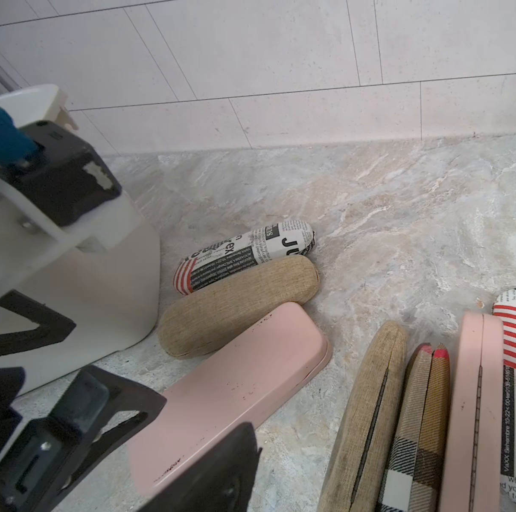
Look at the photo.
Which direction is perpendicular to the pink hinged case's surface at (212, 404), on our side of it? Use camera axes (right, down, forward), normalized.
(-0.43, -0.59, -0.68)
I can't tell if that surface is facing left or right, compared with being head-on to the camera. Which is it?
left
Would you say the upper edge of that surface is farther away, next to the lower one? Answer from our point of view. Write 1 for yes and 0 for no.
1
